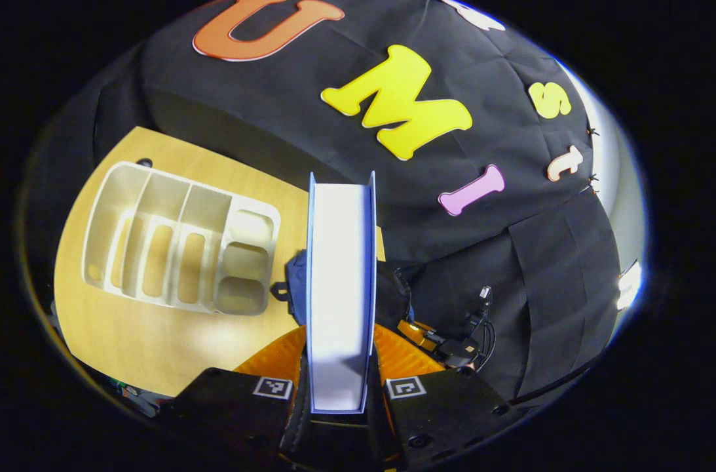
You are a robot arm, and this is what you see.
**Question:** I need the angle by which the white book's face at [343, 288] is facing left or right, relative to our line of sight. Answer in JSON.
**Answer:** {"direction": "right", "degrees": 2}

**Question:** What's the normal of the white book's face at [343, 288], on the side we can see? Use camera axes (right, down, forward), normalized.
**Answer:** x=0.11, y=-0.17, z=-0.98

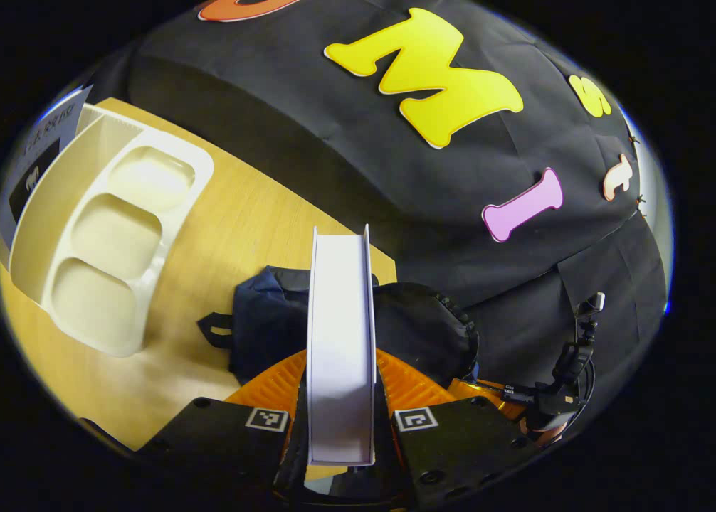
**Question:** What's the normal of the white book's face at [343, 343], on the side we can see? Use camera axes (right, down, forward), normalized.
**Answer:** x=0.04, y=-0.51, z=-0.86

